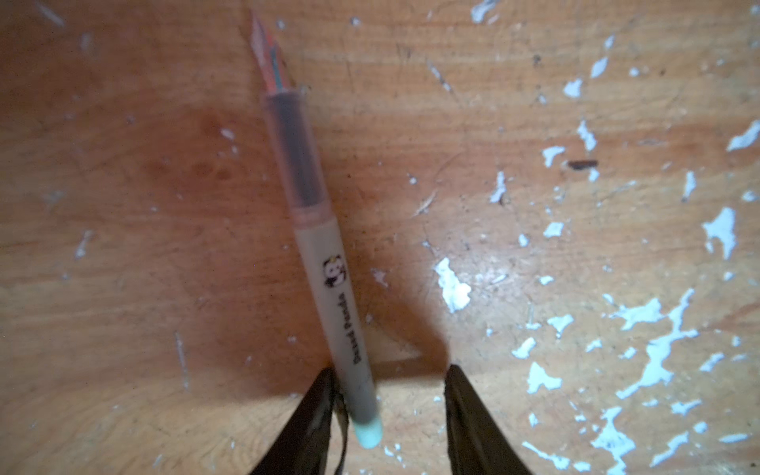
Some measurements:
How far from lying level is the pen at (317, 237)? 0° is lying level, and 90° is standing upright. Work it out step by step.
Ends: upper (256, 14); lower (375, 446)
Axis, lower to upper (right, down, forward): [-0.22, -0.94, -0.27]
Up: [0.07, 0.33, -0.94]
Result: 4 degrees
